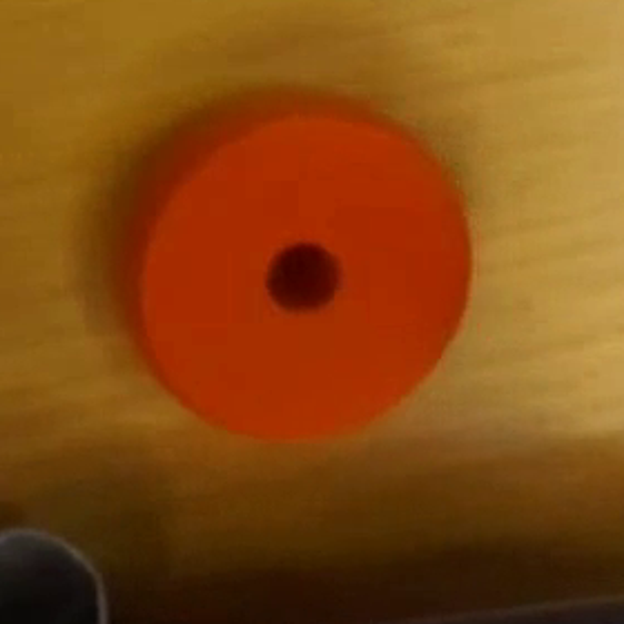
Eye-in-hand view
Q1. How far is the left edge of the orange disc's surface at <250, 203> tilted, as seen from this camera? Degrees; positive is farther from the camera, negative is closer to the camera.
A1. -15

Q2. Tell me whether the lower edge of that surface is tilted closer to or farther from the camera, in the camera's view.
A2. Farther from the camera

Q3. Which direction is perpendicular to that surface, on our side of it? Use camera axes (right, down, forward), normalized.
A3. [0.29, 0.32, -0.90]

